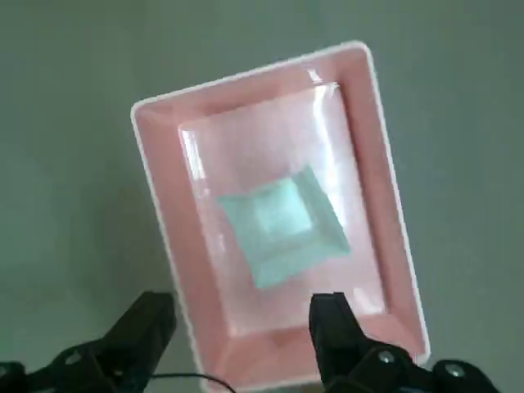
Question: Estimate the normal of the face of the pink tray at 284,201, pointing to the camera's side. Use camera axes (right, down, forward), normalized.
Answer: (-0.10, 0.09, -0.99)

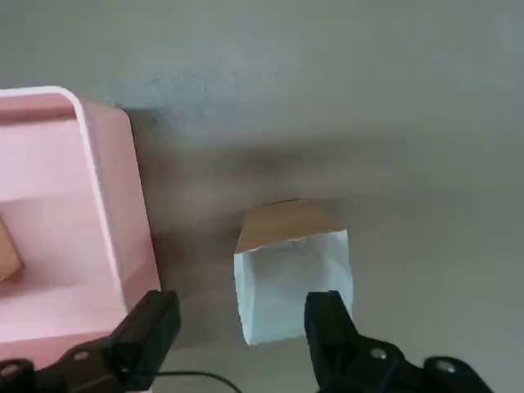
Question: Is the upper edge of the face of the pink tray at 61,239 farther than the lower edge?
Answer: no

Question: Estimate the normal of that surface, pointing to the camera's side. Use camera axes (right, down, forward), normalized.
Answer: (0.06, 0.24, -0.97)

